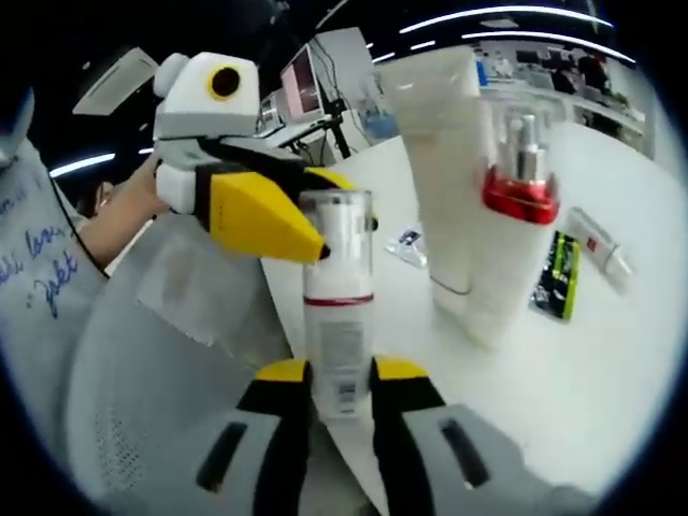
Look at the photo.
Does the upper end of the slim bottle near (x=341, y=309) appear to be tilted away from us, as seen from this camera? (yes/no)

No

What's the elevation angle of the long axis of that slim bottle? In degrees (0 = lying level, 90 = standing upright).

54°

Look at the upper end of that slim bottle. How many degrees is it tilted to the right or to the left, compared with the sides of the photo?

To the right by 2°

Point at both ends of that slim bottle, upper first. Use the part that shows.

(x=345, y=189) and (x=336, y=428)

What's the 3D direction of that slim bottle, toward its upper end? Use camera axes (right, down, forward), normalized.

(0.04, -0.98, -0.20)

